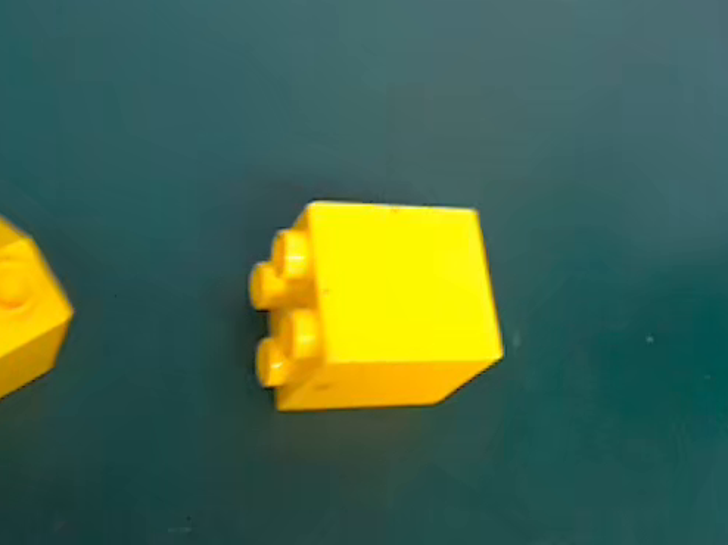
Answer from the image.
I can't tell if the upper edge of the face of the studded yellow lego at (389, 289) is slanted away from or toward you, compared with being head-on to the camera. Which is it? Away from me
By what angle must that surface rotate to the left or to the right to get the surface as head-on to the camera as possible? Turn it to the left by 26°
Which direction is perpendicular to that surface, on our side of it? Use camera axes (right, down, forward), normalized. [0.38, -0.38, -0.84]
